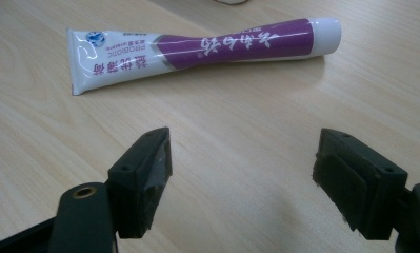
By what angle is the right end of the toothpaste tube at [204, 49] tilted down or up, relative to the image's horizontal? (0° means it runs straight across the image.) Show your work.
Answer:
Ends: right [340, 33]; left [63, 66]
Result: 7 degrees up.
